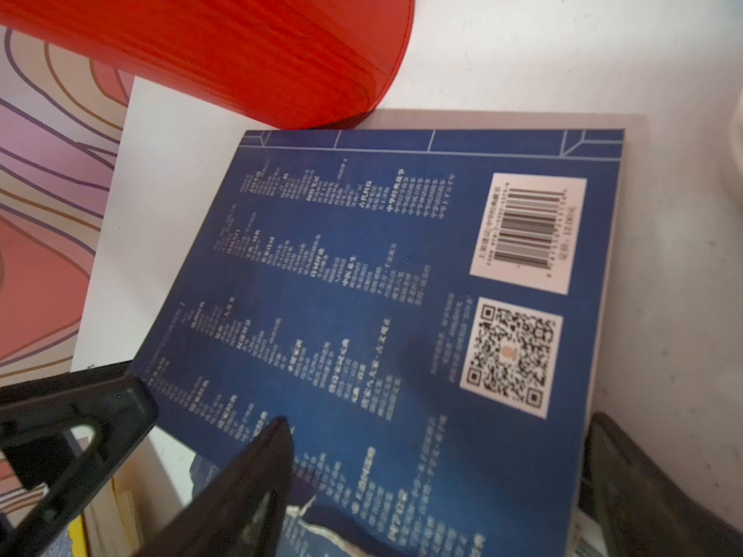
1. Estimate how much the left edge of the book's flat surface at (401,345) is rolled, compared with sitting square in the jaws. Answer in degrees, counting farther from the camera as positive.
25
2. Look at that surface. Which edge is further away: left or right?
left
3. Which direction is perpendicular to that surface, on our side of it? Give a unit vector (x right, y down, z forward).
[-0.57, -0.22, -0.79]
